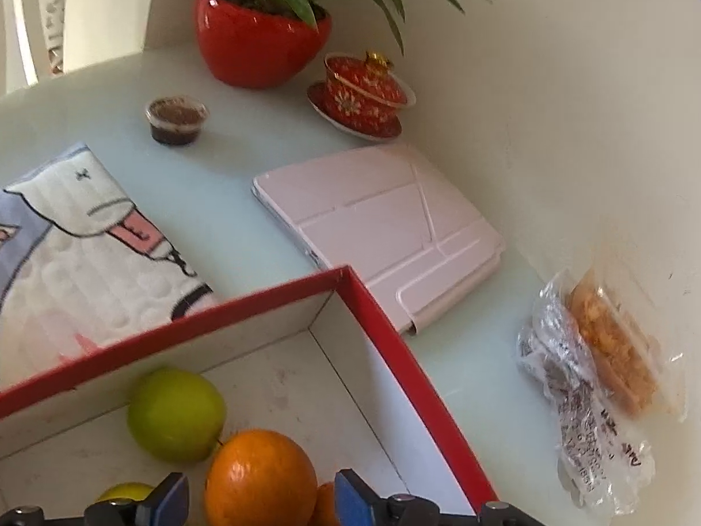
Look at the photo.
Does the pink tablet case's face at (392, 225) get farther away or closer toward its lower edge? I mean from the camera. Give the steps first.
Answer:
Normal (right, down, forward): (0.41, -0.60, -0.69)
Result: Closer
